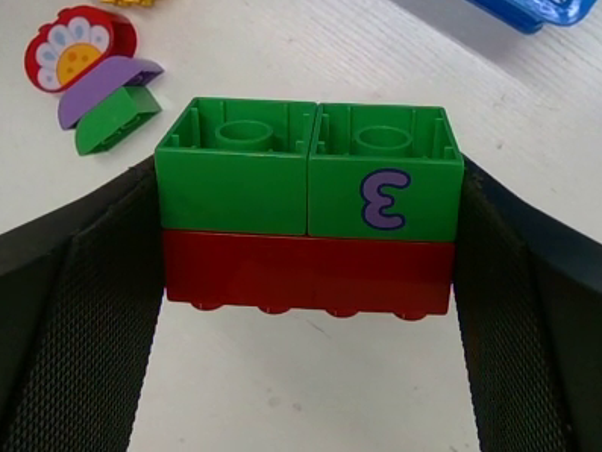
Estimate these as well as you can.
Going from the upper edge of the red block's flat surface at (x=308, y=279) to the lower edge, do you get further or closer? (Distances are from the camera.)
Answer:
Further.
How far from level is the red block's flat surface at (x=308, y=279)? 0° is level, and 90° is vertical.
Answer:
21 degrees.
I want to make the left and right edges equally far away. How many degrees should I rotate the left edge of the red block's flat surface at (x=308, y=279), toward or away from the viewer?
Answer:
Turn it toward the viewer by 6 degrees.
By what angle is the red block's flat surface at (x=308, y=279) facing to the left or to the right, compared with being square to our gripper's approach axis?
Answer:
To the left by 2 degrees.
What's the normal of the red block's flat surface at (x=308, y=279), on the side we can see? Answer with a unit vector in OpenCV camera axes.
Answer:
[-0.09, 0.54, -0.84]
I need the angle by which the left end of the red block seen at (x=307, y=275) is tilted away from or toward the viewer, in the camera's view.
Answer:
Away from the viewer by 3 degrees.
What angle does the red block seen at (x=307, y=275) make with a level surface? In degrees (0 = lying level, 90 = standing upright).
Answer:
6 degrees.
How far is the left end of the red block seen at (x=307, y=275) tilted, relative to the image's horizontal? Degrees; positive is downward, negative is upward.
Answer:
-3
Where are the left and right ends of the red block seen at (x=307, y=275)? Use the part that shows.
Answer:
(x=159, y=266) and (x=452, y=283)
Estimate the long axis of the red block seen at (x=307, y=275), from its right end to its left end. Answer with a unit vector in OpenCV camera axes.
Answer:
[-1.00, -0.06, 0.07]
